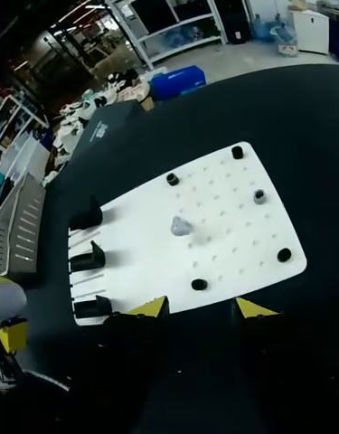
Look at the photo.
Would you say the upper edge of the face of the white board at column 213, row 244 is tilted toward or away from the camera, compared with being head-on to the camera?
Away from the camera.
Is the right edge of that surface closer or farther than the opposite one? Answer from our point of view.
Closer.
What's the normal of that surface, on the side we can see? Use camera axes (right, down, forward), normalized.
x=-0.44, y=-0.34, z=-0.83
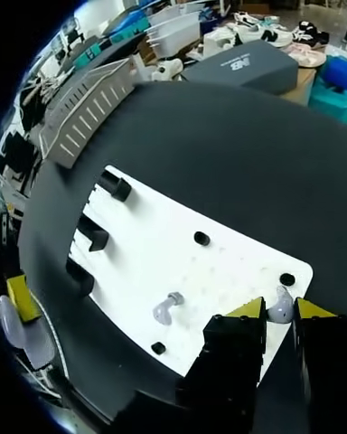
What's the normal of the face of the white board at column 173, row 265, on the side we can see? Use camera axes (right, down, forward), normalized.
x=-0.46, y=-0.28, z=-0.84
